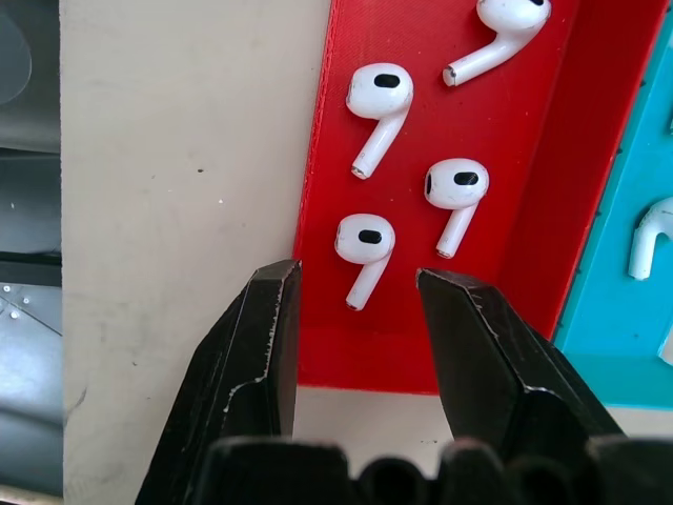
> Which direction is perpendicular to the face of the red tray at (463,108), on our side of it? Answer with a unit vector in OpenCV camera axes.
x=0.12, y=0.27, z=-0.95
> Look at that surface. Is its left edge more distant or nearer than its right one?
nearer
